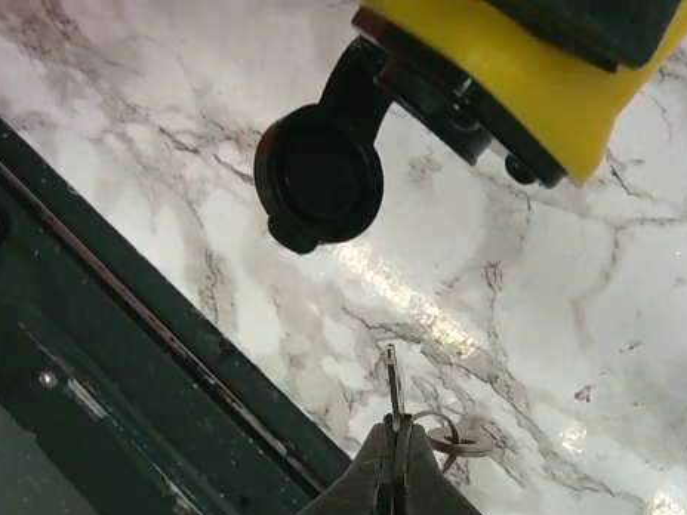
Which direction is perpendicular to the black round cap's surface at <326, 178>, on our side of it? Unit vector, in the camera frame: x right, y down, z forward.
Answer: [-0.05, -0.04, -1.00]
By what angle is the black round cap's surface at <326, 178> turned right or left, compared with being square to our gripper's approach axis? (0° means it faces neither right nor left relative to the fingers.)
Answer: 6° right.
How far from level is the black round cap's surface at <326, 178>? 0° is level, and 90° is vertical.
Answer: 24°.
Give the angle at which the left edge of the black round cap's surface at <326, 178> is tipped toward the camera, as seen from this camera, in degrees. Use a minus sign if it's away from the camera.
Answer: -5
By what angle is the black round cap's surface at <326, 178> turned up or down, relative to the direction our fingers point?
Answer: 42° up.
